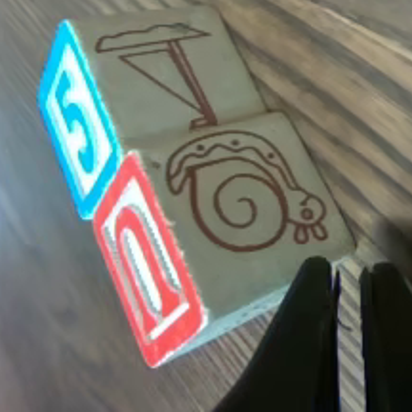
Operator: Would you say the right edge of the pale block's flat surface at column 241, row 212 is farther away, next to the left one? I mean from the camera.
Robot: Yes.
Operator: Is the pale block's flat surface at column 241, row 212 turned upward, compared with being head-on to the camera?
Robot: Yes.
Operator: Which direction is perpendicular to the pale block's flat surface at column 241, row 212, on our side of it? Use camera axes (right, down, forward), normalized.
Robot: [0.19, -0.39, -0.90]
